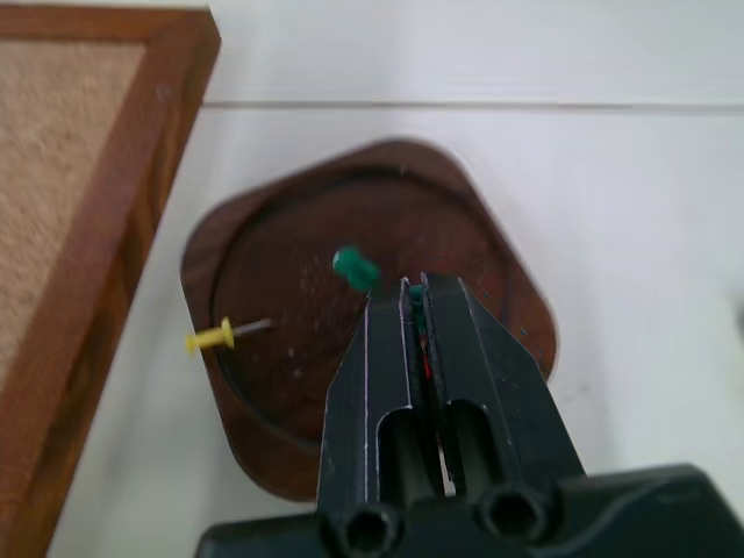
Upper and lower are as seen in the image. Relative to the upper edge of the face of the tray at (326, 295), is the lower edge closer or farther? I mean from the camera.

Closer.

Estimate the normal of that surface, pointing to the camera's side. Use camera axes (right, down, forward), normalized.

[0.04, -0.40, -0.92]

